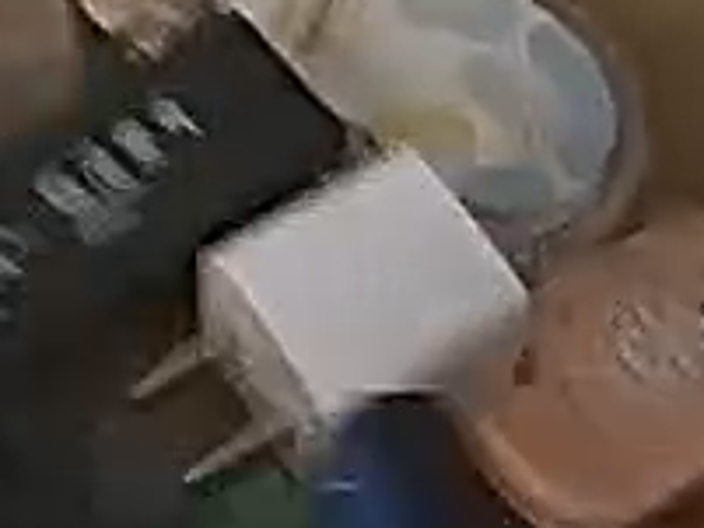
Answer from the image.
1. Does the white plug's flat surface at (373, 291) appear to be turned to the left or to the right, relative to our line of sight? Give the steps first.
Normal (right, down, forward): (0.26, -0.39, -0.88)
Result: right
